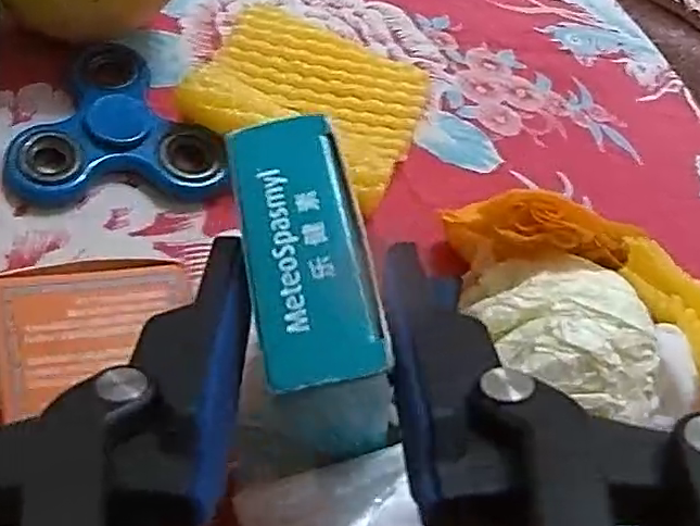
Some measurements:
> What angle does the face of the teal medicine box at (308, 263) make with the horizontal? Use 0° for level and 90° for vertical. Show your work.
Normal (right, down, forward): (-0.08, -0.43, -0.90)
Up: (0.32, -0.52, -0.79)
Result: 25 deg
